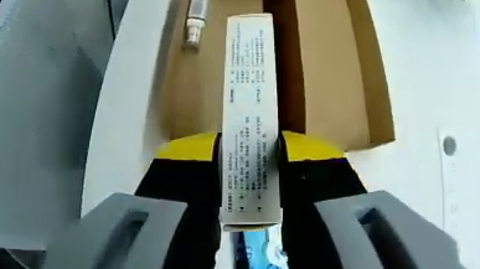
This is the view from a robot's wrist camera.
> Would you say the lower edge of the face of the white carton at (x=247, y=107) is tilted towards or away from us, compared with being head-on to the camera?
Towards
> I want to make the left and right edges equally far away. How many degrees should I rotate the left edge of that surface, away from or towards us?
Turn it 2° towards us
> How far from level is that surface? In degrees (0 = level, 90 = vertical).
10°
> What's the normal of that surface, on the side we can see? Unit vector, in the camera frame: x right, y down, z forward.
[-0.06, -0.22, -0.97]
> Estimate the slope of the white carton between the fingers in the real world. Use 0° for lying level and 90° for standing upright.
2°
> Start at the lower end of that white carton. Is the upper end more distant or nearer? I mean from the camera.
More distant
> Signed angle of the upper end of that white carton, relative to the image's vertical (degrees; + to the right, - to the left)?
-1
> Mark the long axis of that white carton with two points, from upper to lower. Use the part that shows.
(x=249, y=14) and (x=252, y=231)
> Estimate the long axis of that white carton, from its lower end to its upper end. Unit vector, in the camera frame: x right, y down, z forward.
[0.00, -0.98, 0.21]
